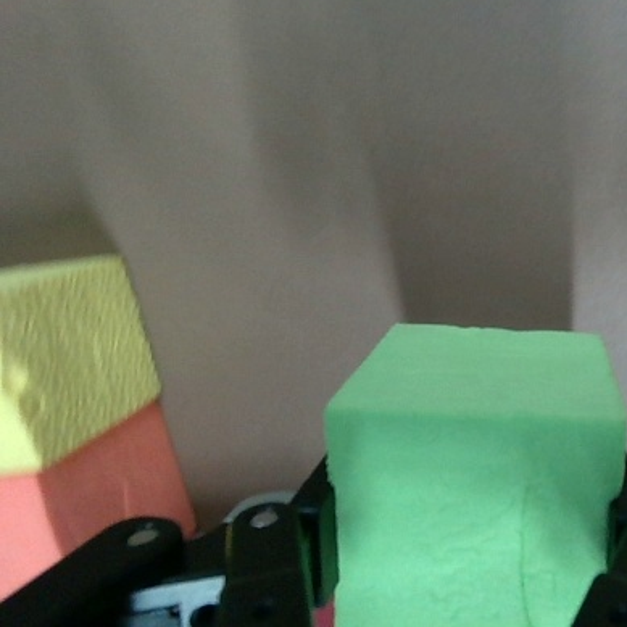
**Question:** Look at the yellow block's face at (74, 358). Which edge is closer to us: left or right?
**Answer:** The left edge

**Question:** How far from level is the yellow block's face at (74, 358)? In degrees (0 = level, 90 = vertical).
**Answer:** 88°

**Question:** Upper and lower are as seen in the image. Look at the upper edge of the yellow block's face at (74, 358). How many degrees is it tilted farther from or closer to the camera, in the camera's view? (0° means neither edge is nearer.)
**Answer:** Farther from the camera by 6°

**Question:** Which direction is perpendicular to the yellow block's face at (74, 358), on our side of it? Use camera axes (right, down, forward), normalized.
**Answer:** [0.87, -0.11, -0.48]

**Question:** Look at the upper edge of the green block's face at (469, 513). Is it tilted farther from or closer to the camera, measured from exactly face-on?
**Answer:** Closer to the camera

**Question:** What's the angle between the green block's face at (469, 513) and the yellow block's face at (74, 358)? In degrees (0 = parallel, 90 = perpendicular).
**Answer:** 84°

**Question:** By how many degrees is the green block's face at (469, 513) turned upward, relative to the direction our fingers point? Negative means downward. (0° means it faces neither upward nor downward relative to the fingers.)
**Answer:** -3

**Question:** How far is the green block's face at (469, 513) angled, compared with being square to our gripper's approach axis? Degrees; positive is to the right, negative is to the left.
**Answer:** -2

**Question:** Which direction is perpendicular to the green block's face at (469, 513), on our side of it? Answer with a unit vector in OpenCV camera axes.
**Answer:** [-0.34, 0.25, -0.91]

